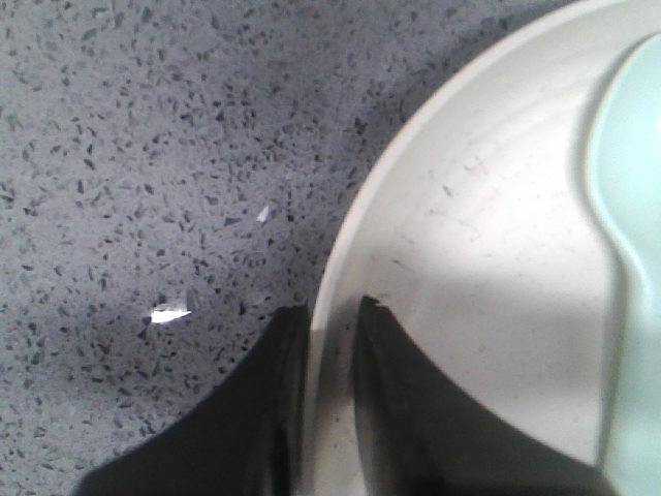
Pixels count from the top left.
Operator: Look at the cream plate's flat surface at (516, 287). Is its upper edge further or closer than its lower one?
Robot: Closer
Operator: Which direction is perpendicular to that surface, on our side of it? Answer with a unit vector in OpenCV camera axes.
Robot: [0.04, 0.15, -0.99]
